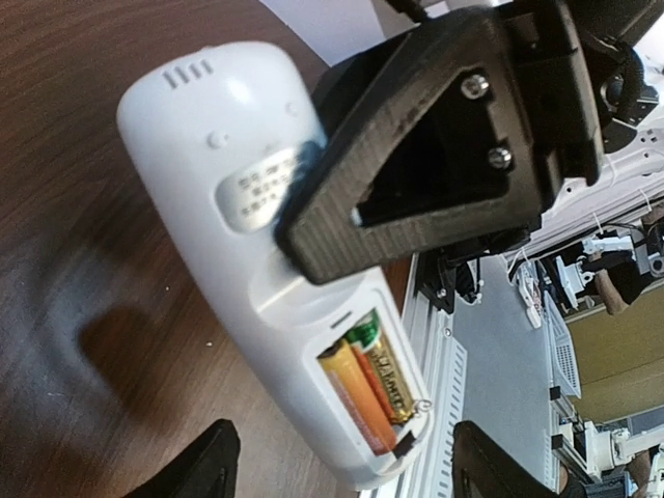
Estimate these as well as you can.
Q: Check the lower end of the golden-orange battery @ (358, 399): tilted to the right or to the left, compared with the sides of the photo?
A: right
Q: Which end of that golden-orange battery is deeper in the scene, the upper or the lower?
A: lower
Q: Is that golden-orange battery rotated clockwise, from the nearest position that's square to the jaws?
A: no
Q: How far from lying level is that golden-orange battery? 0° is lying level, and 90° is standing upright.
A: 15°
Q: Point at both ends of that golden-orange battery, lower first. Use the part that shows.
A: (388, 451) and (329, 345)
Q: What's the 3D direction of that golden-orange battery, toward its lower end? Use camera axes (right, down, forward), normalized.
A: [0.40, 0.87, 0.28]
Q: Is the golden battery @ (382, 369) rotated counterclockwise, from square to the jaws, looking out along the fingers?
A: yes
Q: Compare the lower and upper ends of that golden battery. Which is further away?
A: lower
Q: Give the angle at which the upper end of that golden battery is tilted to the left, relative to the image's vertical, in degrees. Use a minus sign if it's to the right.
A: 23
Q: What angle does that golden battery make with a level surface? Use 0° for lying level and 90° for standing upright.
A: 16°
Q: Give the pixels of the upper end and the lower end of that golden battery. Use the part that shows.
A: (359, 315) and (405, 422)
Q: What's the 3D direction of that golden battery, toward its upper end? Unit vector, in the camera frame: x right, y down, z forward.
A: [-0.38, -0.89, -0.27]
